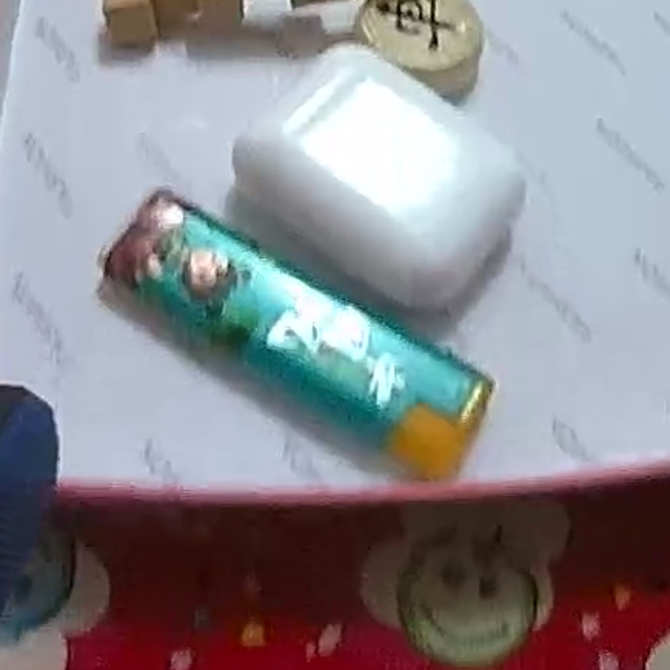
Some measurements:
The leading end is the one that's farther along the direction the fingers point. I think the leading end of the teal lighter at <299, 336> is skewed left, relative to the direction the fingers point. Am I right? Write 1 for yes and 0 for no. 1
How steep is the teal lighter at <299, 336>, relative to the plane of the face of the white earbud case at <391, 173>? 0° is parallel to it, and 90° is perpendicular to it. 3°.
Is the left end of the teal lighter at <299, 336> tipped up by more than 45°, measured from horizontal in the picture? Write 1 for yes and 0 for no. 0
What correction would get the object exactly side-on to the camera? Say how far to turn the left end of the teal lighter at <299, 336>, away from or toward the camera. Turn it toward the camera by 10°.
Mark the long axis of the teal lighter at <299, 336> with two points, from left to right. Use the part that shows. <126, 222> and <474, 444>
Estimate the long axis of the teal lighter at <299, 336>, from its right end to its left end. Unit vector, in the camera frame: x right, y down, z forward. [-0.84, -0.53, 0.14]
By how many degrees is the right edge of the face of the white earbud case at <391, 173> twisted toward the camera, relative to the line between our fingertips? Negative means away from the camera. -8
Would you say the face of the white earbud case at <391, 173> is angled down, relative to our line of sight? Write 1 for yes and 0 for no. 0
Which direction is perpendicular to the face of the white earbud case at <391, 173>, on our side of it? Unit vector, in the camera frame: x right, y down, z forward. [0.13, -0.35, -0.93]
